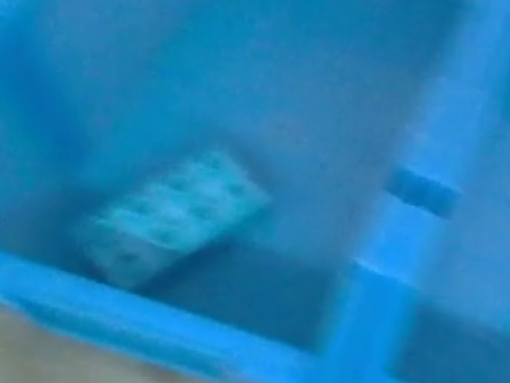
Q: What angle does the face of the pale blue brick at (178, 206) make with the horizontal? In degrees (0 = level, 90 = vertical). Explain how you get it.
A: Normal (right, down, forward): (-0.05, -0.31, -0.95)
Up: (-0.06, -0.35, -0.93)
Result: 3 deg
